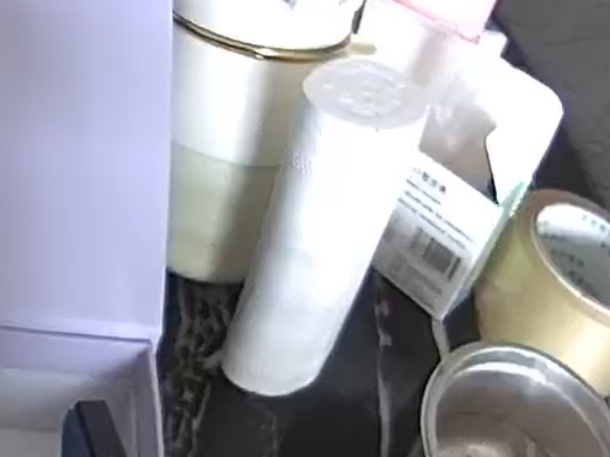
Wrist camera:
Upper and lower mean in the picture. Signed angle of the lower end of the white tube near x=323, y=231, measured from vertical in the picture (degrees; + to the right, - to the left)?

-19

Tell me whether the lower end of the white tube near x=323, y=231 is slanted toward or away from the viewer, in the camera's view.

away

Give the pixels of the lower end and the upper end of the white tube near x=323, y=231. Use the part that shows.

x=259, y=396 and x=374, y=62

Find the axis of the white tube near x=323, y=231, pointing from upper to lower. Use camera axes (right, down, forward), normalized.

(-0.26, 0.77, 0.58)

